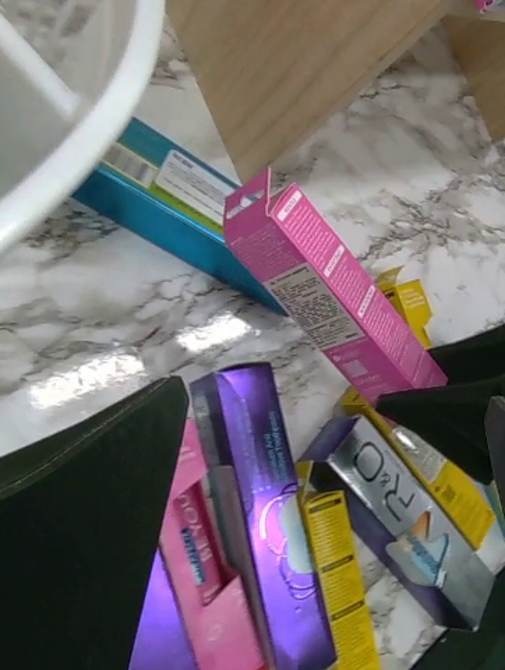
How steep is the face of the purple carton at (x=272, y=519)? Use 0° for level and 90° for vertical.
3°
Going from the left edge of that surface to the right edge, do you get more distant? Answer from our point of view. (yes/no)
yes
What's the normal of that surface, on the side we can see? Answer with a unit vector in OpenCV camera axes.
[0.44, -0.23, -0.87]
